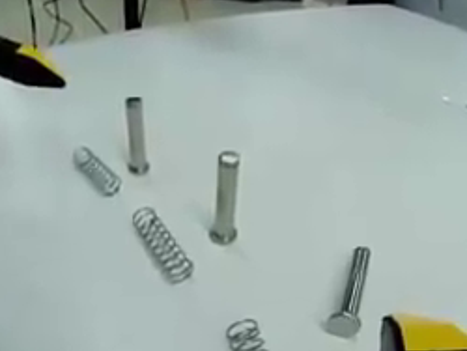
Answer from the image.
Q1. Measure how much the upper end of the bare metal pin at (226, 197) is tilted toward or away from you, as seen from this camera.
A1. Toward me by 39 degrees.

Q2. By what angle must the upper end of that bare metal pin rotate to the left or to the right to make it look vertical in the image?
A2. Turn it to the left by 4 degrees.

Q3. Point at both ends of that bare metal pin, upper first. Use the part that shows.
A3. (229, 151) and (222, 244)

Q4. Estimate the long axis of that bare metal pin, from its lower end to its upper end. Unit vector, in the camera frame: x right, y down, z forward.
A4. x=0.06, y=-0.81, z=-0.58

